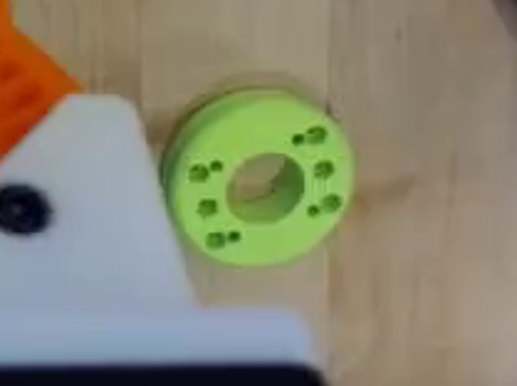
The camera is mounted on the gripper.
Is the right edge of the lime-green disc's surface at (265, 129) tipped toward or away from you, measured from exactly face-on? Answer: away
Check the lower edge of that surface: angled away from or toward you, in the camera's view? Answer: away
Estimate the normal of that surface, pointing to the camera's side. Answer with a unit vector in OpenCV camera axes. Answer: (0.40, 0.48, -0.78)
